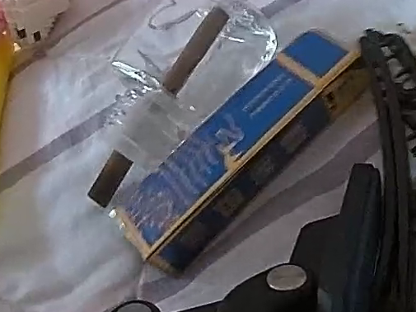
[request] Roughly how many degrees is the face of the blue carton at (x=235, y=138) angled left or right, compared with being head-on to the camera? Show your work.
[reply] Normal (right, down, forward): (-0.40, -0.47, -0.79)
Result: 24 deg left
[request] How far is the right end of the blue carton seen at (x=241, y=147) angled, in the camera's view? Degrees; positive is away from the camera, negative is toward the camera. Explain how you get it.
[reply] Ends: right (x=349, y=44); left (x=137, y=251)
Axis, left to right (right, down, forward): (0.72, -0.69, 0.05)
Result: 7
